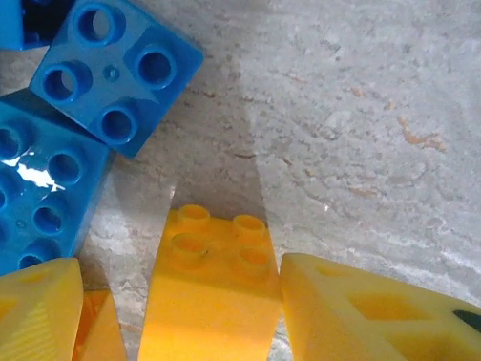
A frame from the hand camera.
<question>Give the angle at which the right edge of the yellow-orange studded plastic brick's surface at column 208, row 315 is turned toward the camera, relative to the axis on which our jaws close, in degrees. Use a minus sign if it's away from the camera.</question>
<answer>5</answer>
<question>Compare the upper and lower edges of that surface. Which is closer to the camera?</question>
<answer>Upper</answer>
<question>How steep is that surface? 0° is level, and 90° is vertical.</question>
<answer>5°</answer>
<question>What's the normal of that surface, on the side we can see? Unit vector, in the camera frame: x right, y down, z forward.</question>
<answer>(0.08, 0.33, -0.94)</answer>
